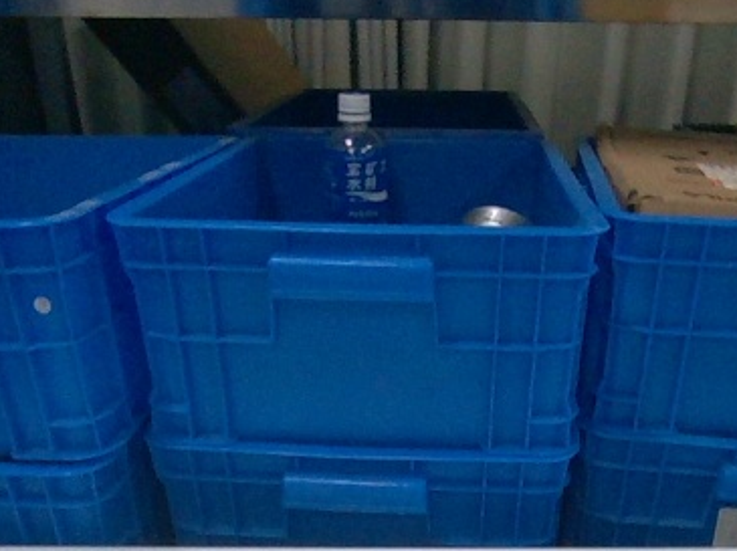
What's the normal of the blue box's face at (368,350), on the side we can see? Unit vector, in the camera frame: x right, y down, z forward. (-0.10, 0.32, -0.94)
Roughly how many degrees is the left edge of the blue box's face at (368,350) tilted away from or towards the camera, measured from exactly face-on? away by 6°
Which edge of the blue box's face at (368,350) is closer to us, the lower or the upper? upper
